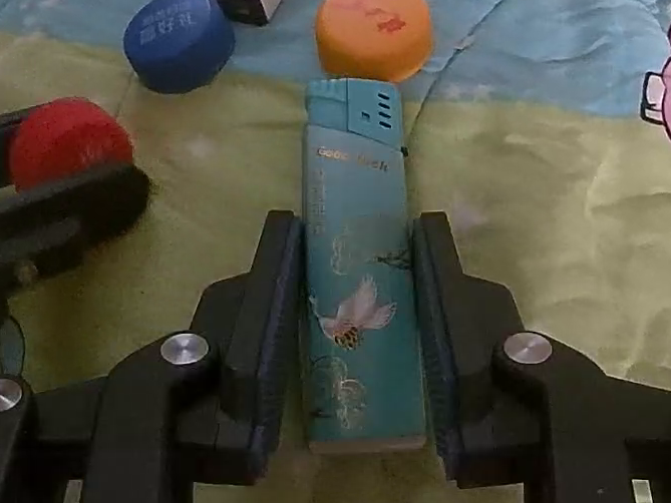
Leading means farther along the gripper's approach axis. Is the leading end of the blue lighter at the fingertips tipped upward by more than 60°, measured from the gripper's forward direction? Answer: nope
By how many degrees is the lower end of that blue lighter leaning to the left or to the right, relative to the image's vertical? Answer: 2° to the right
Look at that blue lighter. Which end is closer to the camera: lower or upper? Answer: the lower end
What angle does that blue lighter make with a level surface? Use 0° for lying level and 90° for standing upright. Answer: 1°
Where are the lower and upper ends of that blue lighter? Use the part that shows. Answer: (364, 452) and (348, 78)
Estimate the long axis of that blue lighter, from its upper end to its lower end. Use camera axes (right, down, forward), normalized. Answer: x=0.02, y=0.94, z=-0.35
